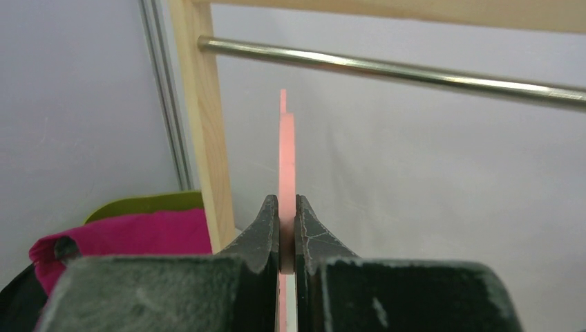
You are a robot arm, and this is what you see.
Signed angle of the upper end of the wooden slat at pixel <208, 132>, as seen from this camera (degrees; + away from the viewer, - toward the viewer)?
-26

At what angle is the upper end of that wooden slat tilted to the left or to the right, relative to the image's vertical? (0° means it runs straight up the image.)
9 deg to the left

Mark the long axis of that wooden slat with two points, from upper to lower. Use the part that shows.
<187, 0> and <226, 250>

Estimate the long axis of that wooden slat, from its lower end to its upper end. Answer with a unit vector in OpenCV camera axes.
(-0.01, -0.87, -0.49)

